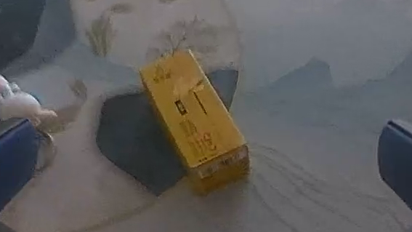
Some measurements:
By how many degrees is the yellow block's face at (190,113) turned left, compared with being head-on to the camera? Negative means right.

9

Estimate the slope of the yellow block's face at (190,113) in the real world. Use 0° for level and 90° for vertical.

2 degrees

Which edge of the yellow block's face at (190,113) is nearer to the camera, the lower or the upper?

lower

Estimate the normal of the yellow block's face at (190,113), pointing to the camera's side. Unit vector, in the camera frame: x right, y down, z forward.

[-0.11, -0.55, -0.83]

